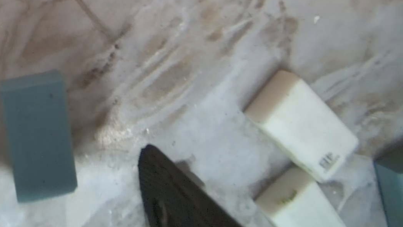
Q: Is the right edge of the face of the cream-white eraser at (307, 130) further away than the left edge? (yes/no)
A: yes
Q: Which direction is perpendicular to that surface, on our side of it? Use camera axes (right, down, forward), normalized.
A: [0.56, 0.41, -0.71]
